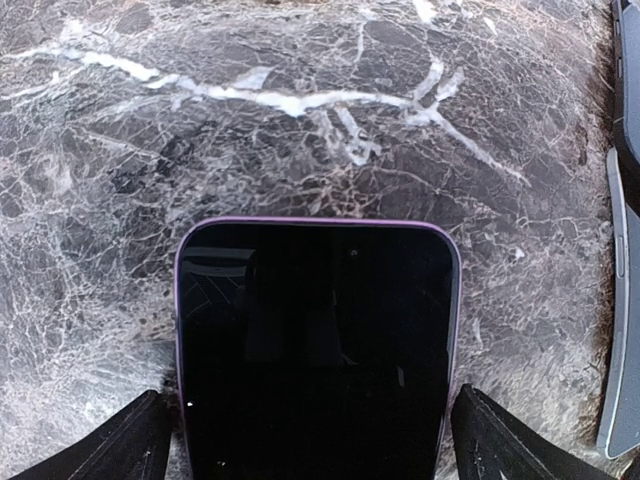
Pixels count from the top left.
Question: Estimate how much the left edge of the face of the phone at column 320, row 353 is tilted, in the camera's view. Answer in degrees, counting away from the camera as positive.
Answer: -6

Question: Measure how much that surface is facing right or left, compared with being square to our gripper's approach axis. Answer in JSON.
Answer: {"direction": "right", "degrees": 5}

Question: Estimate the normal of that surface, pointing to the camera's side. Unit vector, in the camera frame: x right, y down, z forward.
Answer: (0.10, 0.01, -0.99)

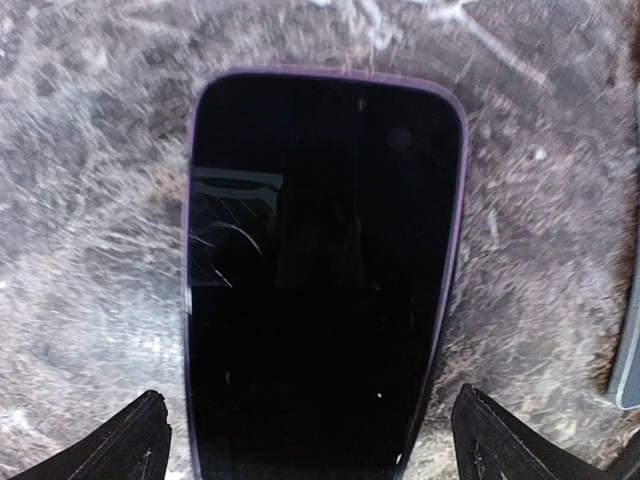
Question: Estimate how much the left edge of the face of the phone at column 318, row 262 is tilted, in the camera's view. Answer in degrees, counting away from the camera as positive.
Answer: -3

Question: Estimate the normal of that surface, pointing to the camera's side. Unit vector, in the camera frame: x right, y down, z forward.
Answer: (0.05, 0.18, -0.98)

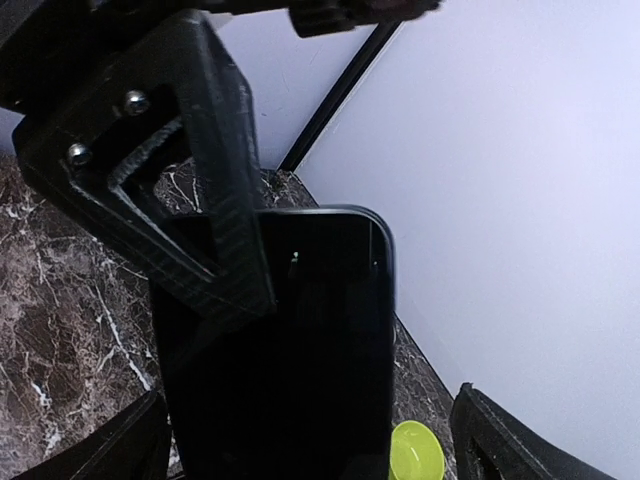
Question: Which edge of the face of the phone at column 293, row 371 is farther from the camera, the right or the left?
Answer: Left

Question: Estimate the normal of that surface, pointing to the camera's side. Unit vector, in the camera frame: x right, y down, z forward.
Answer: (-0.08, 0.01, -1.00)

